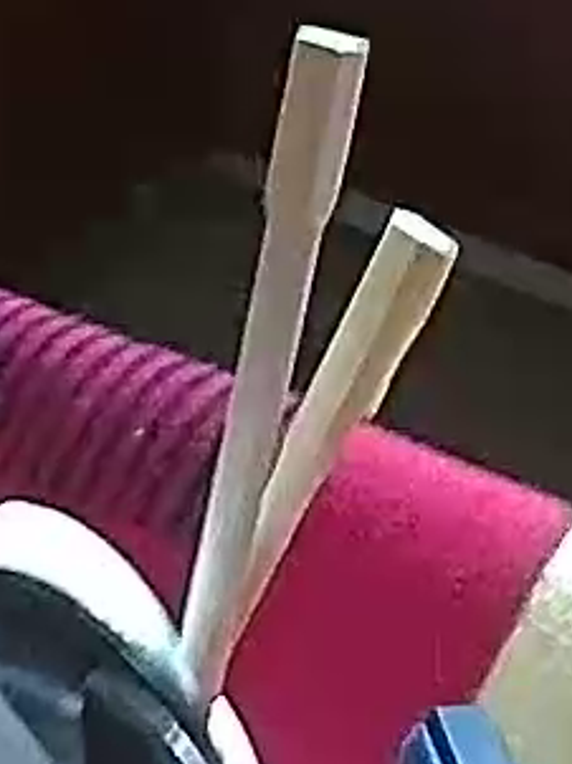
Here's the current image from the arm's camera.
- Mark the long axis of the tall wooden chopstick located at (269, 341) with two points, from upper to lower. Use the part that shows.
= (334, 30) and (199, 653)
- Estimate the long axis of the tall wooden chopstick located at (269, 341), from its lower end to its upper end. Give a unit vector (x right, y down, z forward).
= (0.21, -0.93, -0.30)
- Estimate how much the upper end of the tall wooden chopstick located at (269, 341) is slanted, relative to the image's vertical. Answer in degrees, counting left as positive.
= -12
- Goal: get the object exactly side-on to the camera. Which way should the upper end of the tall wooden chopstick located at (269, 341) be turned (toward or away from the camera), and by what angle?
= Turn it 17° away from the camera.
